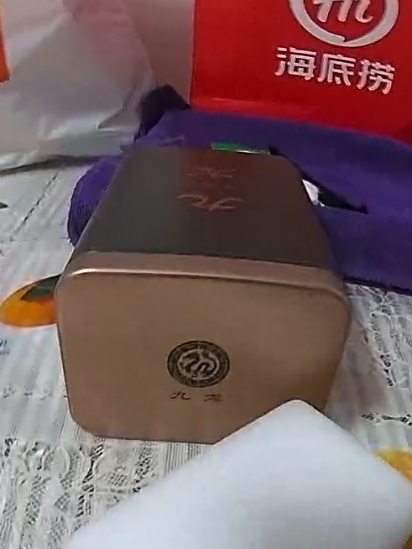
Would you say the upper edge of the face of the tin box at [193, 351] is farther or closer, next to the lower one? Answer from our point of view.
Closer.
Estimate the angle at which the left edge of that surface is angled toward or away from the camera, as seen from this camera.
Away by 2 degrees.
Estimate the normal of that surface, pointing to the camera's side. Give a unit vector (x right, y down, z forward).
x=-0.02, y=0.45, z=-0.89
